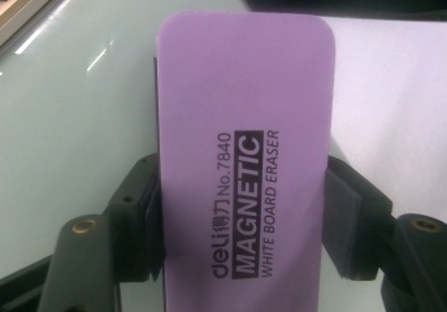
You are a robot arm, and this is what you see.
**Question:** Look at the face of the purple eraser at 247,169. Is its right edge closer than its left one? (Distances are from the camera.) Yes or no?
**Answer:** No

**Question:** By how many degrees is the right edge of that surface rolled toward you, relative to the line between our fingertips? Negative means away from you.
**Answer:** -3

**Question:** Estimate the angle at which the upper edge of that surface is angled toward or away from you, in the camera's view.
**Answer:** Toward by 10 deg

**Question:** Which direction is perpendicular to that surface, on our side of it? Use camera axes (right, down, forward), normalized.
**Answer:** (0.10, 0.13, -0.99)

